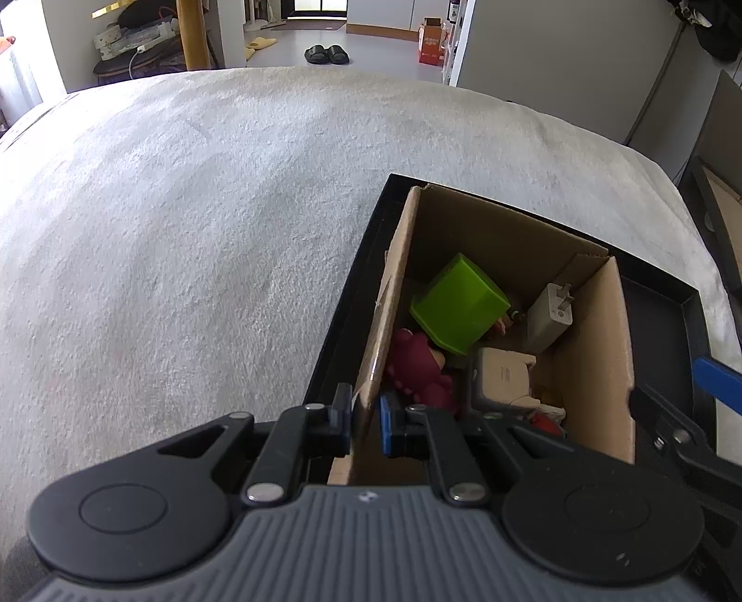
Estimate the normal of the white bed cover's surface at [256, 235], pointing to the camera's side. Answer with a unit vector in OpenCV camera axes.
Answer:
[0.08, -0.55, -0.83]
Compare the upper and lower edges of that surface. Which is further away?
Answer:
the upper edge
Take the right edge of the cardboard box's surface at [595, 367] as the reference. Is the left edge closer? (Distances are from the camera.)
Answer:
no
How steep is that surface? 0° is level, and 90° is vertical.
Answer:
87 degrees
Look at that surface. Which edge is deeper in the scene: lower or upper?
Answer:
the upper edge
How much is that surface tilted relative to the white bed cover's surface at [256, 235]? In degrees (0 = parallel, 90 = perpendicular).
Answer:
87 degrees
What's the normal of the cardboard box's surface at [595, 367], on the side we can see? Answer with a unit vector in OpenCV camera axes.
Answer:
[-0.97, -0.24, 0.01]
